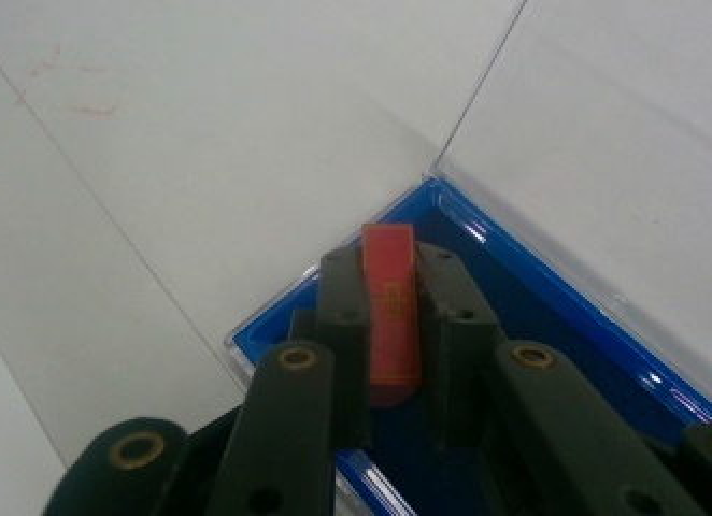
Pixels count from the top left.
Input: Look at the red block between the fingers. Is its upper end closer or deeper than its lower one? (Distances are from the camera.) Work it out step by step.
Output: Ends: upper column 385, row 223; lower column 401, row 405
Axis, lower to upper (right, down, forward): x=-0.04, y=-0.87, z=0.49
Result: Deeper
